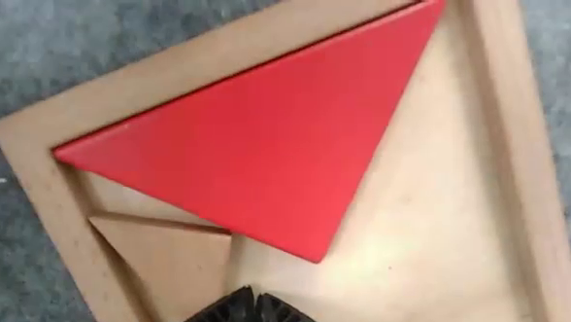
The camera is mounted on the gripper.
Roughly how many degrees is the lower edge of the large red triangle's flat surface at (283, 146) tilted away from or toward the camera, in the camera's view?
Away by 3 deg
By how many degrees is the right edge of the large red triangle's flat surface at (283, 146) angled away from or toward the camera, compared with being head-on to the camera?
Away by 6 deg
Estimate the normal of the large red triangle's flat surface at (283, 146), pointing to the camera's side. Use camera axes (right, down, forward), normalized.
(0.12, 0.08, -0.99)
